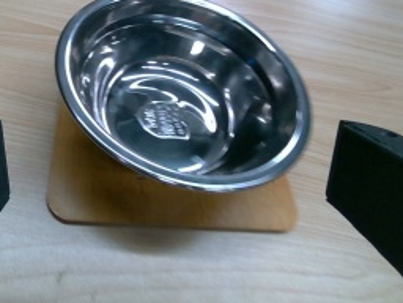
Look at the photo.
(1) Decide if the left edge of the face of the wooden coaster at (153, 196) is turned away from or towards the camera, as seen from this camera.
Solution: Towards.
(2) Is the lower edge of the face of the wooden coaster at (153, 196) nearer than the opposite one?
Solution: Yes.
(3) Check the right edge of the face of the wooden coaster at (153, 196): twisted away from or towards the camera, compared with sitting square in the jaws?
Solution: Away.
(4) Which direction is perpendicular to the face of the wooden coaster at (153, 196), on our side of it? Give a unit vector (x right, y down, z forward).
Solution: (0.35, -0.50, -0.79)
